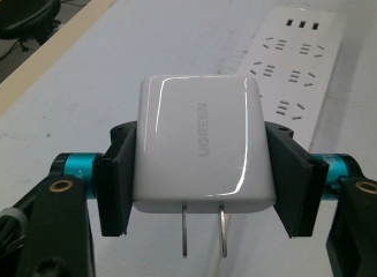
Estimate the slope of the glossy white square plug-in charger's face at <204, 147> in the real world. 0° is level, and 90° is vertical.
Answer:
12°.
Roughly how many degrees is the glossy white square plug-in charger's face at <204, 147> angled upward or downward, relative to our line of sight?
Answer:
Up by 23°.
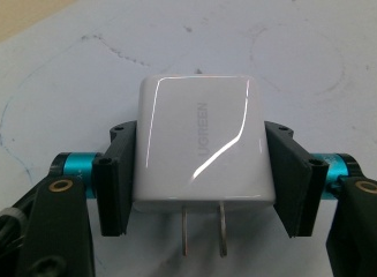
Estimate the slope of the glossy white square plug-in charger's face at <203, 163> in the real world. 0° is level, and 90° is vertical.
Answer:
8°.
